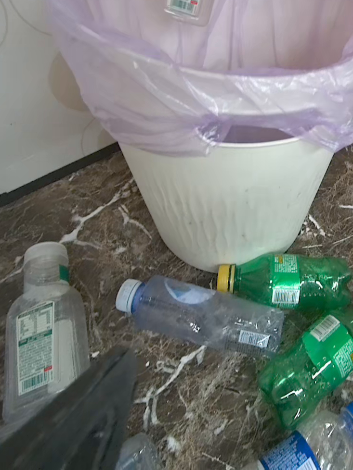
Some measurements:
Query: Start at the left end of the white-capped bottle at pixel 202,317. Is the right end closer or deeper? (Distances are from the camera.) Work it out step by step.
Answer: Ends: right 280,339; left 117,293
Axis, left to right (right, down, forward): (0.92, 0.29, -0.27)
Result: Closer
